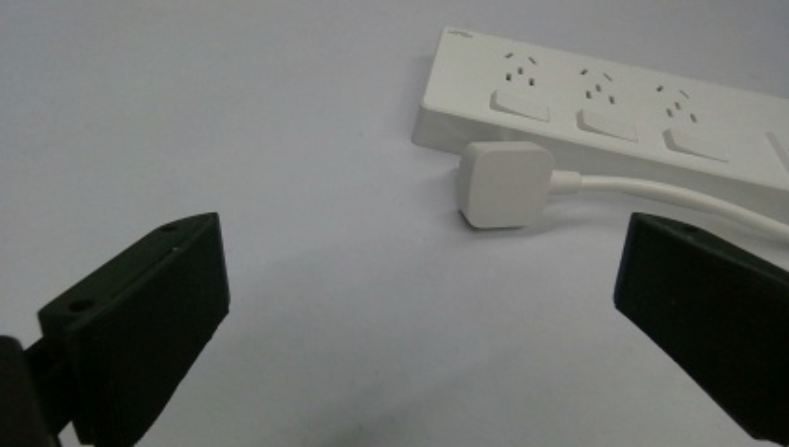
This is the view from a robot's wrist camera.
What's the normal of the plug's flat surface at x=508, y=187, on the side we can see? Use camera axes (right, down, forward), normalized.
[0.13, 0.44, -0.89]
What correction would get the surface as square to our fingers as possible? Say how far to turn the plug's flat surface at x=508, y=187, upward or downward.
turn it up by 9 degrees
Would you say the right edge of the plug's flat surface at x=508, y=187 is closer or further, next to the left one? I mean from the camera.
further
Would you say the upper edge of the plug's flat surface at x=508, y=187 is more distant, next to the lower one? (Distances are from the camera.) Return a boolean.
false
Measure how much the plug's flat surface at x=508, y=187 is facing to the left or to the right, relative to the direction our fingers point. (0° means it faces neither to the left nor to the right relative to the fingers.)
right by 8 degrees
